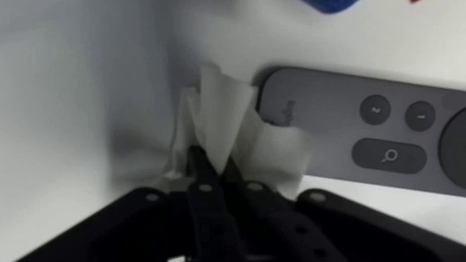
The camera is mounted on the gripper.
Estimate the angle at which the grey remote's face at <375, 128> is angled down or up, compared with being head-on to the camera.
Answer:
Down by 6°
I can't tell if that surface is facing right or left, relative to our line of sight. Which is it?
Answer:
Right
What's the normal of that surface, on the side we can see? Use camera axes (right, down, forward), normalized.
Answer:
(0.23, 0.09, -0.97)
